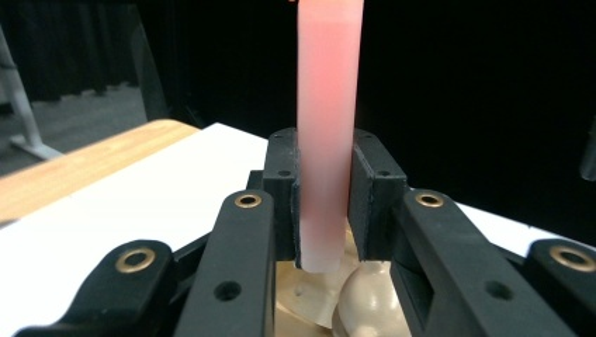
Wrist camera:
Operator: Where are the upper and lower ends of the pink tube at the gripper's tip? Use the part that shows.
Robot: 334,0 and 319,272
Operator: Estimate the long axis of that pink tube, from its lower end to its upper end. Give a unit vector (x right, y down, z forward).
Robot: [0.02, -0.95, -0.32]
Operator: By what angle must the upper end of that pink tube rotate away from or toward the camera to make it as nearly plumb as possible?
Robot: turn it 11° toward the camera
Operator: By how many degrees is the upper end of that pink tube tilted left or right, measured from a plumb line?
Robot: 8° left
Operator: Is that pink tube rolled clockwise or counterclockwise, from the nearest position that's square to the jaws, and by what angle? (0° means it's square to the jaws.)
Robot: 1° clockwise
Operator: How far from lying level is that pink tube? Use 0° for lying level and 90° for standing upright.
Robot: 77°
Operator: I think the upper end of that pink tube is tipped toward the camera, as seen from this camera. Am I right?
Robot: yep
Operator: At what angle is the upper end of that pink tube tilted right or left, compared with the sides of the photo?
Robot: 3° right
